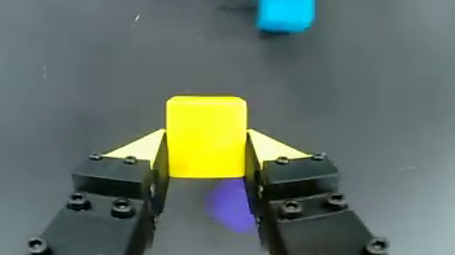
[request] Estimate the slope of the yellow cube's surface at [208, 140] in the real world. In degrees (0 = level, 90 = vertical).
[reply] 13 deg.
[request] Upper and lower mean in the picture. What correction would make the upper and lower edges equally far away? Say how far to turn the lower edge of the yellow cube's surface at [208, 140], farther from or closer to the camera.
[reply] Turn it 2 deg closer to the camera.
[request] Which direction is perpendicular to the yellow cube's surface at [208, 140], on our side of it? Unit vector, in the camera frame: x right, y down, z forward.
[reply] (0.07, -0.01, -1.00)
